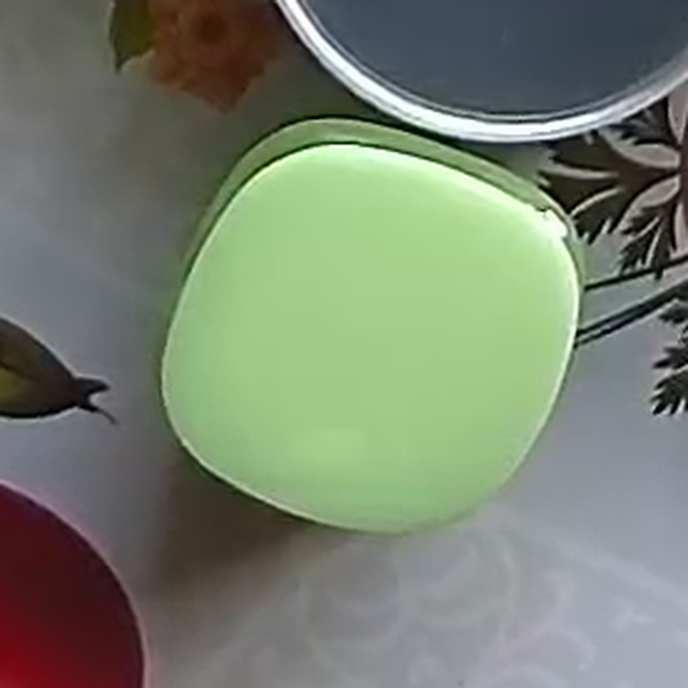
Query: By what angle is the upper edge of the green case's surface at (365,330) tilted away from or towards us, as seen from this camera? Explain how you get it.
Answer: Normal (right, down, forward): (-0.02, 0.11, -0.99)
Result: towards by 6°
